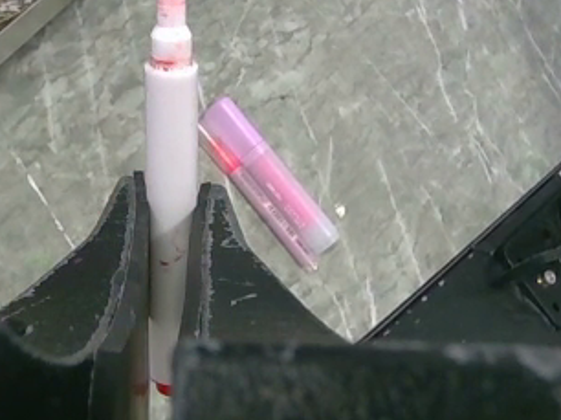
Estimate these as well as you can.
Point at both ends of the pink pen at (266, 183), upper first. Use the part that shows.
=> (204, 110) and (330, 257)
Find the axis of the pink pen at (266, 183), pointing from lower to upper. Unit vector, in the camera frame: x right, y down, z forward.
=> [-0.65, -0.76, 0.00]
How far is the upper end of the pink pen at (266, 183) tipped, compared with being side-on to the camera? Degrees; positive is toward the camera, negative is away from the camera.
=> -2
